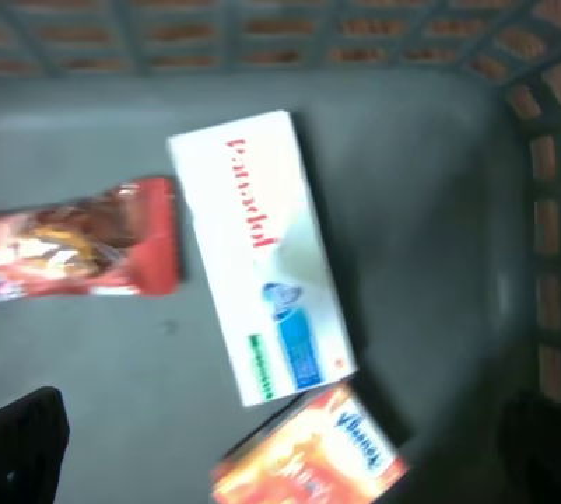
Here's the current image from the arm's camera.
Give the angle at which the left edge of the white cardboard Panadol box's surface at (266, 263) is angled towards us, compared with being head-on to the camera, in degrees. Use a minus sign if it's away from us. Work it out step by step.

Normal (right, down, forward): x=0.09, y=0.07, z=-0.99
Result: 4

